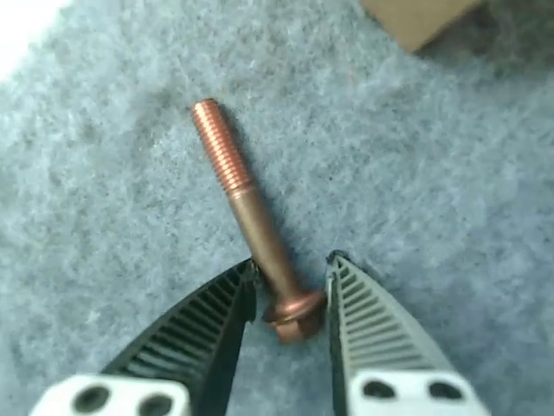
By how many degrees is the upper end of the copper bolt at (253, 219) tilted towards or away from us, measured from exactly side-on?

3° towards

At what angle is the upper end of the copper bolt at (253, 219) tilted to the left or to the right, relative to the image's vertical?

24° left

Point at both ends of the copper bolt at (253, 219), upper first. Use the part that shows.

(200, 101) and (307, 337)

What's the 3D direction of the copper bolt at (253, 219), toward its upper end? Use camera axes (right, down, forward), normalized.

(-0.41, -0.91, -0.05)

